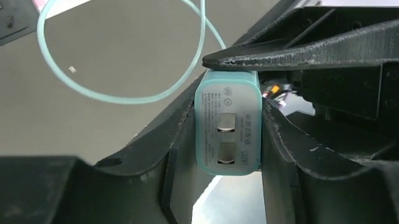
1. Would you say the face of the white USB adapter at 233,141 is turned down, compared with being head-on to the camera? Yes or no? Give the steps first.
Normal (right, down, forward): x=-0.10, y=0.32, z=-0.94
Result: Yes
